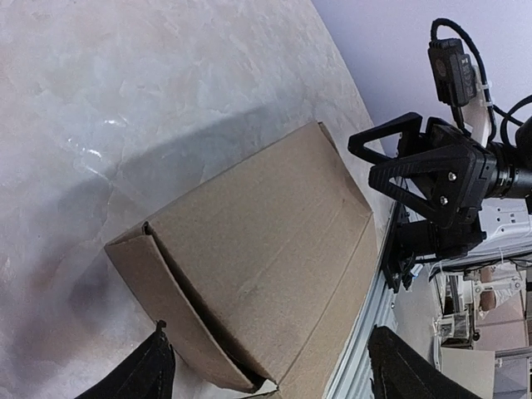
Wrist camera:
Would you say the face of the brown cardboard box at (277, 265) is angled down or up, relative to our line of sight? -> Up.
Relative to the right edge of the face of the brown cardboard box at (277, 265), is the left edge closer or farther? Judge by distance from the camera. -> Closer.
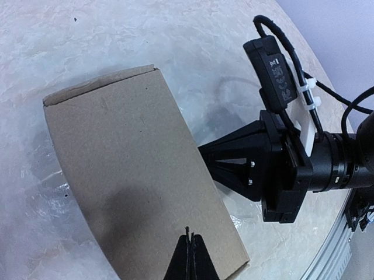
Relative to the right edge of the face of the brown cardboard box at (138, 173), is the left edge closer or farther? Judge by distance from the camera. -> Closer.
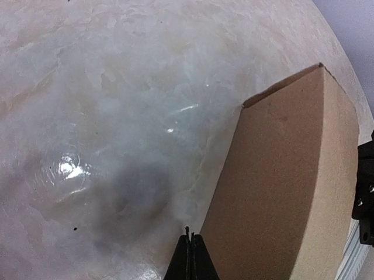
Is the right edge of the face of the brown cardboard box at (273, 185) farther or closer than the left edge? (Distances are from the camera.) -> Closer.
